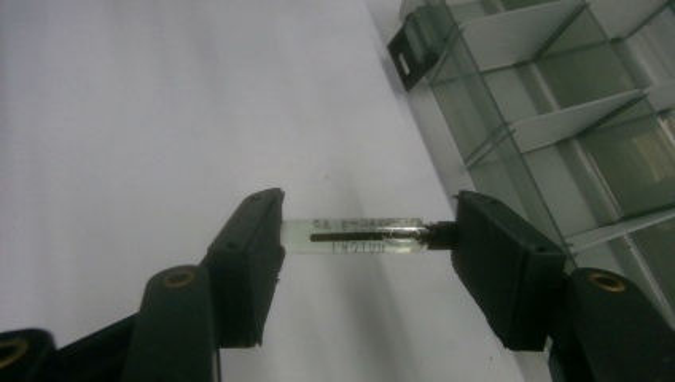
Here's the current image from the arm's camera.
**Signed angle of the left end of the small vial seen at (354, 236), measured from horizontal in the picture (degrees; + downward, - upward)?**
0

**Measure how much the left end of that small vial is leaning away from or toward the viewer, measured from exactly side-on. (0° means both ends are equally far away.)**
0 deg

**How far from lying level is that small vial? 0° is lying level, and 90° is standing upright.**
7 deg

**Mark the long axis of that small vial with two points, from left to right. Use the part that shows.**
(282, 237) and (427, 236)

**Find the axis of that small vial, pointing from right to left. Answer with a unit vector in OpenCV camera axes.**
[-1.00, 0.01, 0.05]

